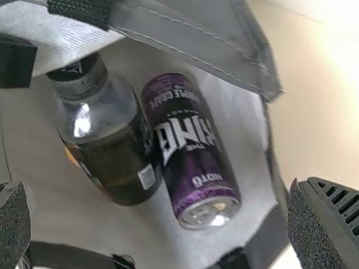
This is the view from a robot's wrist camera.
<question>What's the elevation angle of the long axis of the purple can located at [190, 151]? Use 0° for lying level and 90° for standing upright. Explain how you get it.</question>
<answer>Ends: upper [167, 73]; lower [212, 228]
Axis, lower to upper (right, down, forward): (-0.22, -0.80, 0.56)
Up: (-0.24, -0.49, -0.84)
Result: 2°</answer>
